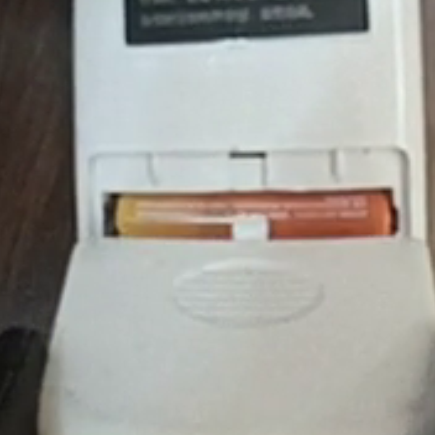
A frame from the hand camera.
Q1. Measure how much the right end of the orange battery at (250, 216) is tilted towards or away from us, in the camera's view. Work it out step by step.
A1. Ends: right (394, 213); left (107, 214)
Axis, left to right (right, down, forward): (0.99, 0.00, -0.10)
Result: 4° towards us

